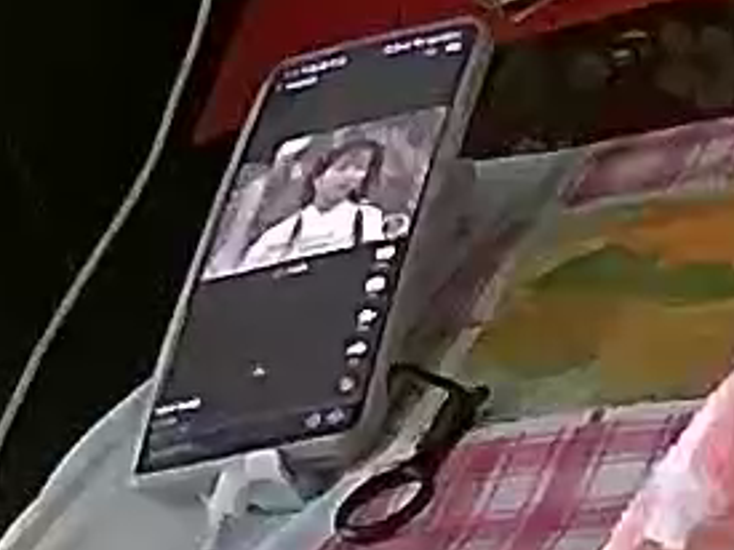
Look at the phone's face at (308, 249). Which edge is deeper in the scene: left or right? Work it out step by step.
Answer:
Normal (right, down, forward): x=-0.42, y=-0.62, z=-0.66
Result: left
